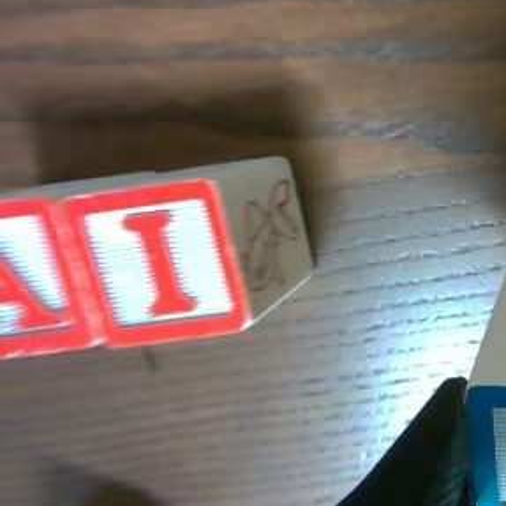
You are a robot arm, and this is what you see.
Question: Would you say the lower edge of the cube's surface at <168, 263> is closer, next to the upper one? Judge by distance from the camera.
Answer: No

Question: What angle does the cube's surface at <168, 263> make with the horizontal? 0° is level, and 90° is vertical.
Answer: 0 deg

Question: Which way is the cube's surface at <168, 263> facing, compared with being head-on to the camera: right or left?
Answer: Left

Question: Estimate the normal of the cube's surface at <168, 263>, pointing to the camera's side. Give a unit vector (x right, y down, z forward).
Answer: (-0.45, 0.28, -0.85)

